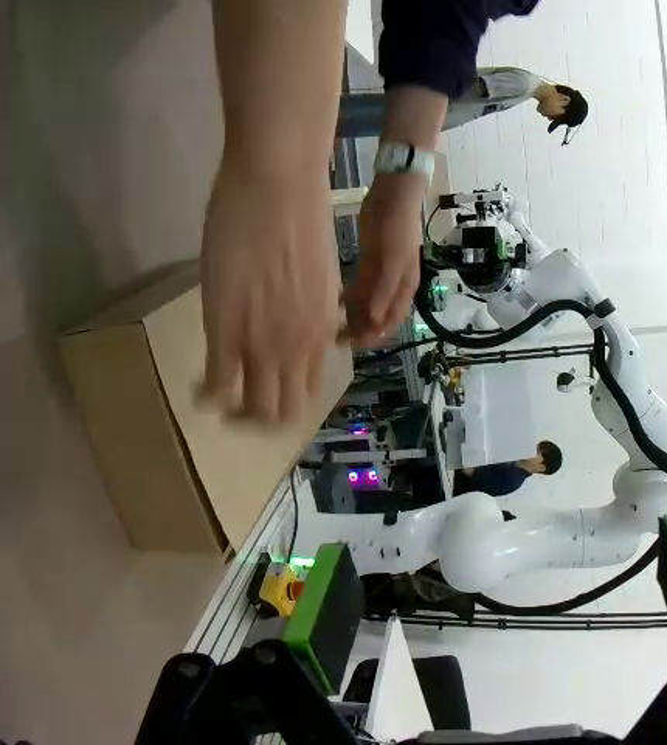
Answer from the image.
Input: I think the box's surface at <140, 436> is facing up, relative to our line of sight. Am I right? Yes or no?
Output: No
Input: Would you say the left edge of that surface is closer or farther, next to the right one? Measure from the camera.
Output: Farther
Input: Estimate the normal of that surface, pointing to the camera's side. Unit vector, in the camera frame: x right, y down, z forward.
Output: [-0.26, 0.36, -0.90]
